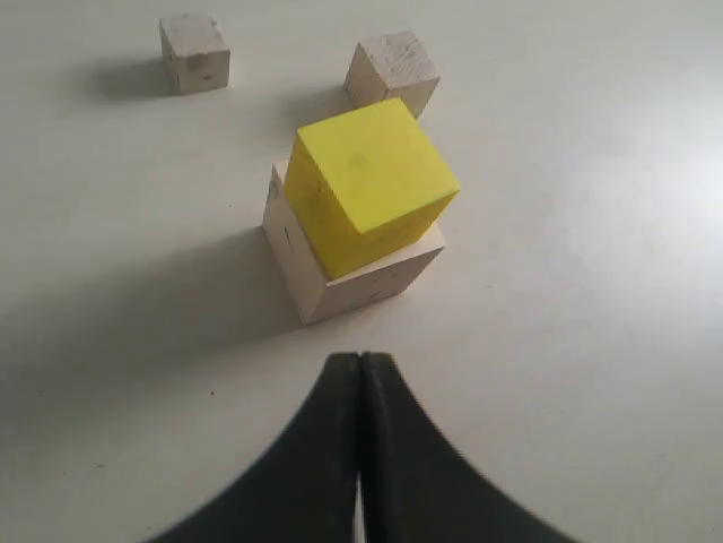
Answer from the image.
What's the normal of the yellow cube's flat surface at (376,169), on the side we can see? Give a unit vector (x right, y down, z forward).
[0.22, -0.41, -0.89]
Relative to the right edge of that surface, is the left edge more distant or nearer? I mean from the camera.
nearer
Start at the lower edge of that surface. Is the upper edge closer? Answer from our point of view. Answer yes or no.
no
